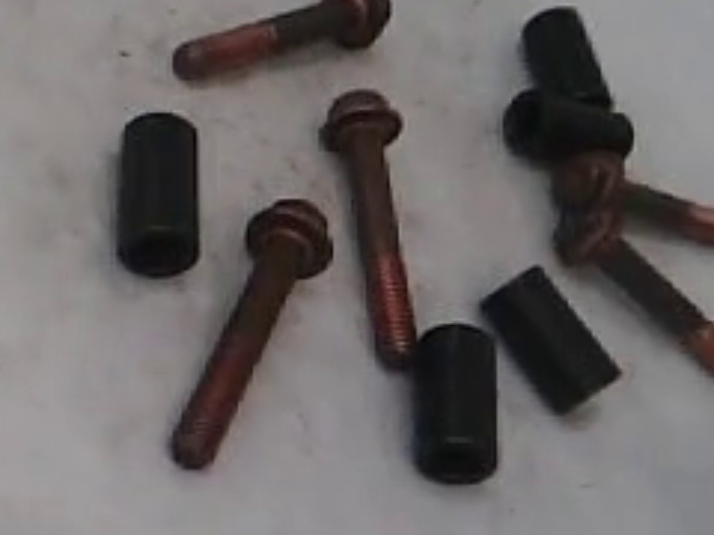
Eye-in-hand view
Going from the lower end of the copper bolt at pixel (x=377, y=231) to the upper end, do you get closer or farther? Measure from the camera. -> Farther
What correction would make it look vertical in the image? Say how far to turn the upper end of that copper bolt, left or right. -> Turn it right by 10°
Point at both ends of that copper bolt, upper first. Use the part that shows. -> (x=354, y=92) and (x=400, y=369)
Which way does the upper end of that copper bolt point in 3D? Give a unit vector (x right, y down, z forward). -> x=-0.13, y=-0.86, z=0.50
